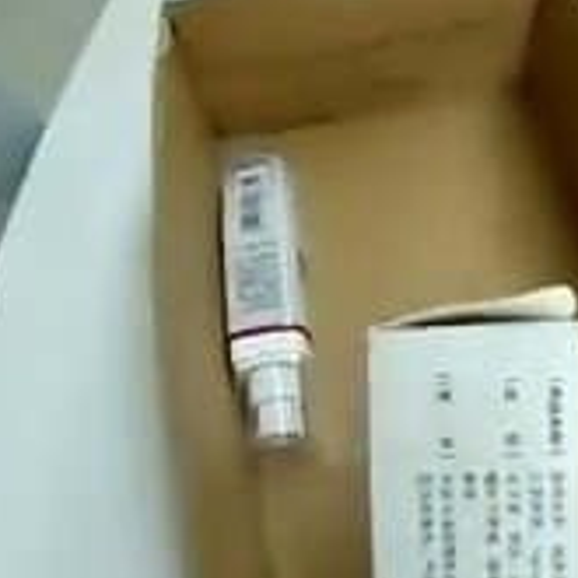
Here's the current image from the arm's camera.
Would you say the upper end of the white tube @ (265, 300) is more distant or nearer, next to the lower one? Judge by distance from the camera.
more distant
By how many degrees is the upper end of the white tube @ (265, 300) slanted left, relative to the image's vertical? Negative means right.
3
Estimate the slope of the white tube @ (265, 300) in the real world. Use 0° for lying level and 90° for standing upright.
2 degrees
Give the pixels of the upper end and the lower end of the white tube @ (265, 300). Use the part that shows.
(259, 154) and (276, 445)
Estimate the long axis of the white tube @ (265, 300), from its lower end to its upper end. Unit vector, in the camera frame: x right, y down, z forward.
x=-0.07, y=-0.90, z=0.44
